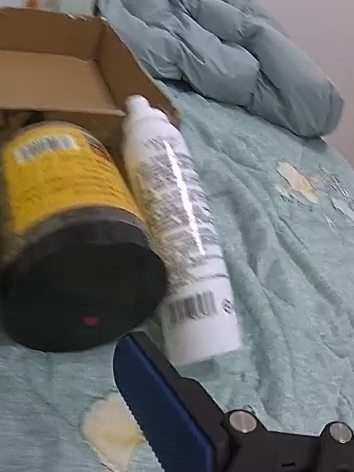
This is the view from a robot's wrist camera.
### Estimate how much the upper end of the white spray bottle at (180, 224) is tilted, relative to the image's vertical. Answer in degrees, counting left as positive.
17

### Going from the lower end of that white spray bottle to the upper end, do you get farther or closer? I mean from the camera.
farther

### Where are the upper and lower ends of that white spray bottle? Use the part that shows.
(131, 96) and (212, 357)

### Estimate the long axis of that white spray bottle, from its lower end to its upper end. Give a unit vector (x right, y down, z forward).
[-0.29, -0.90, 0.32]

